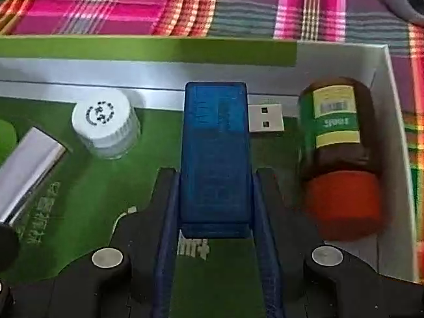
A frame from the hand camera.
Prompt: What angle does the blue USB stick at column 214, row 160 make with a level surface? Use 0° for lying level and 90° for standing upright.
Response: 5 degrees

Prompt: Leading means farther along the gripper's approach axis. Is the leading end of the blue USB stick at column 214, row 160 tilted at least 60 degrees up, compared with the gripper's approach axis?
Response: Nope

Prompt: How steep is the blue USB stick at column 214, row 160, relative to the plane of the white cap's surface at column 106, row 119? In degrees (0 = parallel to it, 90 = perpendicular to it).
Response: 1 degree

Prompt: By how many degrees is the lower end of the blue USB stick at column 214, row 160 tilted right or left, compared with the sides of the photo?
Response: 2 degrees right

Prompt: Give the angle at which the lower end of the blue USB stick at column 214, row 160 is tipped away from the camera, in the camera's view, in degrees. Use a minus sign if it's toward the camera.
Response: -25

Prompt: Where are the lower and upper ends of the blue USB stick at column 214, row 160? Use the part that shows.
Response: column 218, row 238 and column 211, row 82

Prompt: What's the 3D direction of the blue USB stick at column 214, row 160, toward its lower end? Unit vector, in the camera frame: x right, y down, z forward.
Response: (0.04, 0.91, -0.42)

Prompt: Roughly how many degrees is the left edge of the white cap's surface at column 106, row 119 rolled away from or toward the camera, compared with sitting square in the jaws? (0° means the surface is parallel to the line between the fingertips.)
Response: 6 degrees away from the camera

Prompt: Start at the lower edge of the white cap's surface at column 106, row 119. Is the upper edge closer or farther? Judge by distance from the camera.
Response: Farther

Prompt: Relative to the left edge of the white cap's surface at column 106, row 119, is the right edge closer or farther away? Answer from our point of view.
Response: Closer

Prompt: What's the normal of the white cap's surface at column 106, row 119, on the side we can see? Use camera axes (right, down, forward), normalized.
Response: (-0.10, -0.42, -0.90)

